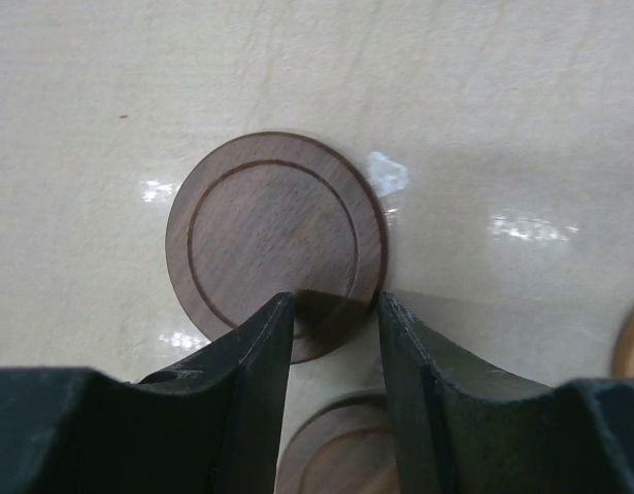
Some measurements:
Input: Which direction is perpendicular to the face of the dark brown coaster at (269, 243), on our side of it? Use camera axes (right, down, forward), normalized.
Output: (-0.29, 0.08, -0.95)
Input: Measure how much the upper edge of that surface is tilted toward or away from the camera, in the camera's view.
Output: 5 degrees toward.
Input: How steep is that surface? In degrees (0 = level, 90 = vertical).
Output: 1 degree.
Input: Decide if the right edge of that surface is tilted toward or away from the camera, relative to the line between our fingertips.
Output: Toward.
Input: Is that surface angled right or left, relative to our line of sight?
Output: Left.
